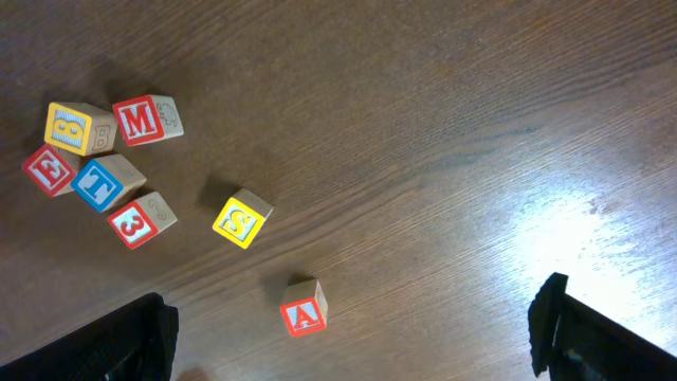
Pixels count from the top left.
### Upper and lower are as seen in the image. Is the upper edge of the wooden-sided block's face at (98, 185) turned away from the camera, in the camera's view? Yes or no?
No.

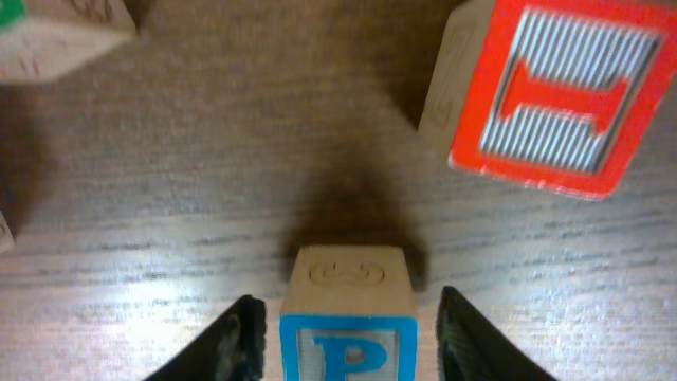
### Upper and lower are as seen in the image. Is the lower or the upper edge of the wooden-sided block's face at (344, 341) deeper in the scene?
Lower.

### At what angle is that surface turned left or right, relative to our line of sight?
3° left.

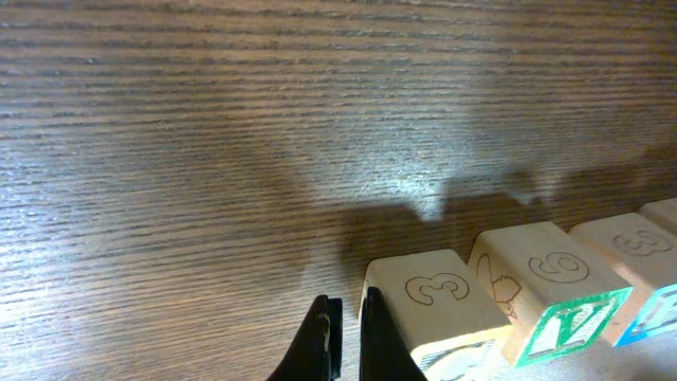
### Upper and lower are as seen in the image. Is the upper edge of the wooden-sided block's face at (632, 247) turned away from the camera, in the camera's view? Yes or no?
Yes.

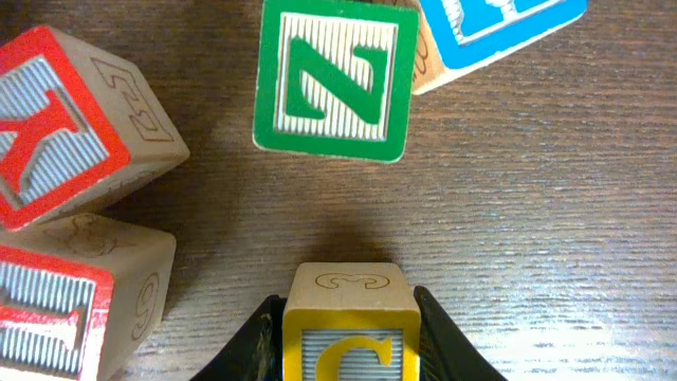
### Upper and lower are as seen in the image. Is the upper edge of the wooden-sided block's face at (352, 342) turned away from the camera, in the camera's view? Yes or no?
No.

